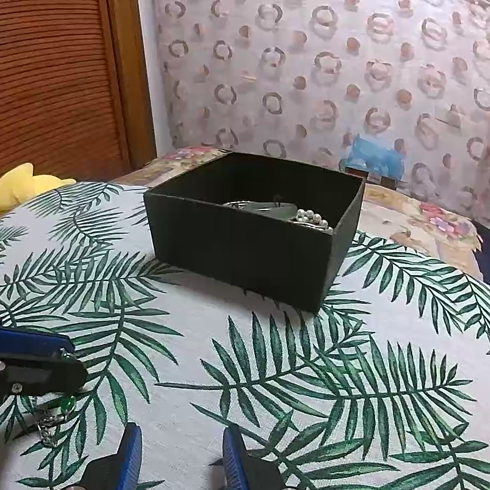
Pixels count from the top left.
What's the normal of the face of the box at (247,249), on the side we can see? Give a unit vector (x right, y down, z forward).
x=-0.45, y=0.45, z=-0.77
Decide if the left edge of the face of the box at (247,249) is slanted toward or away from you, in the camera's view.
away
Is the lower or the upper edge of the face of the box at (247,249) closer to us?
upper
